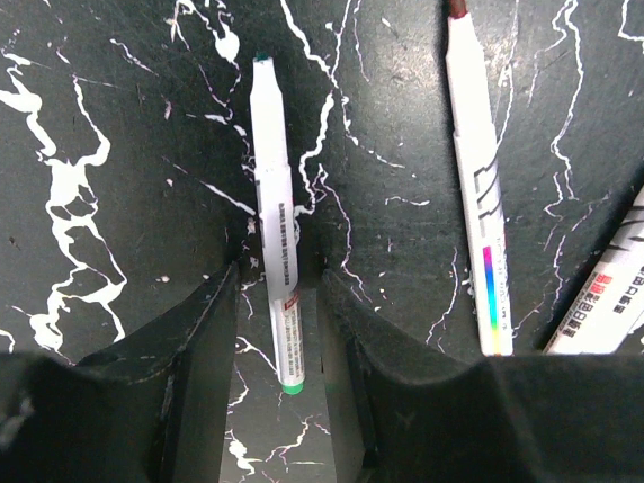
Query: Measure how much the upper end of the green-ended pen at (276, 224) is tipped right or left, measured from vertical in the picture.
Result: 5 degrees left
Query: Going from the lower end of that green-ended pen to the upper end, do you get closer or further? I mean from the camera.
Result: closer
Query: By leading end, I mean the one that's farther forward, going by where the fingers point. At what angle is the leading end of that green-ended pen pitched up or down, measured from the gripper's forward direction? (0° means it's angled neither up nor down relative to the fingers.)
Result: 72 degrees up
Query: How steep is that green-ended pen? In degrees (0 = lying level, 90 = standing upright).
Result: 3 degrees
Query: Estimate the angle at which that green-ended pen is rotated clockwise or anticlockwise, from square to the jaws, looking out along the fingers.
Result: 4 degrees anticlockwise
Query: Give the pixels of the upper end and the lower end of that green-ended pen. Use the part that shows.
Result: (261, 56) and (292, 393)
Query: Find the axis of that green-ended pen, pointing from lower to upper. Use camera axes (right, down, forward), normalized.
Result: x=-0.02, y=-0.81, z=-0.58
